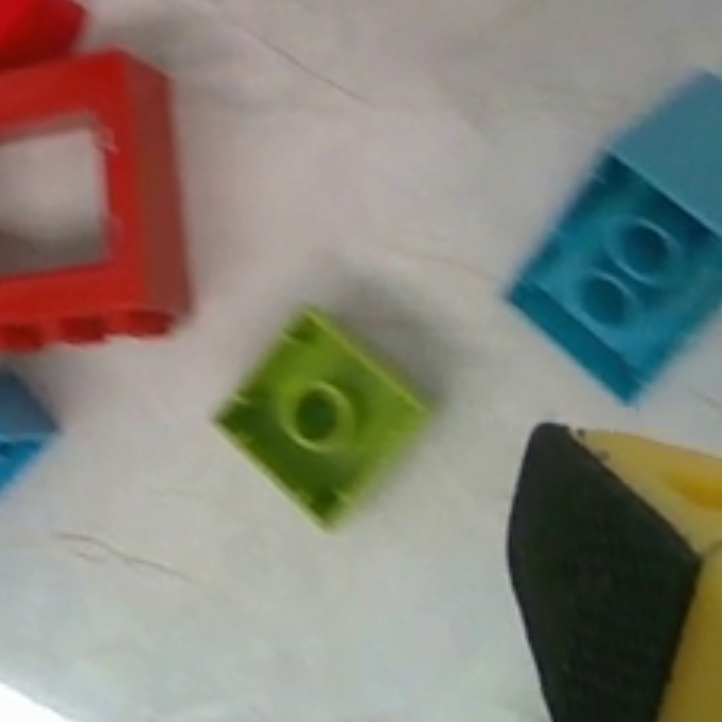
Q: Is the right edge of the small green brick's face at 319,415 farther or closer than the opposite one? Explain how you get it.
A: Normal (right, down, forward): (-0.18, -0.07, -0.98)
Result: closer
